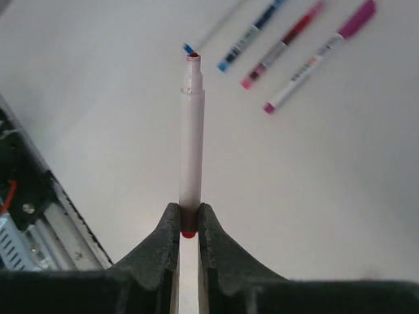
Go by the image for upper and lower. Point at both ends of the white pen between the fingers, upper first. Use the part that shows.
(196,53) and (188,237)

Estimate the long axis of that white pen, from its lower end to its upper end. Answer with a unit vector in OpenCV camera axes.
[0.07, -0.89, -0.46]

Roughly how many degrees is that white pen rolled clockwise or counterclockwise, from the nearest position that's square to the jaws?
Clockwise by 2 deg

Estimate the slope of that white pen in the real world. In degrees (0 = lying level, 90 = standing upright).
37 deg

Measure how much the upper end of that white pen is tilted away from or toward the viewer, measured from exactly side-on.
Toward the viewer by 28 deg

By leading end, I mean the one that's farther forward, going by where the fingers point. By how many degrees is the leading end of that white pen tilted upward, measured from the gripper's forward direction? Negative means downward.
69

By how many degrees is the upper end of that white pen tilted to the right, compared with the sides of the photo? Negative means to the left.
3

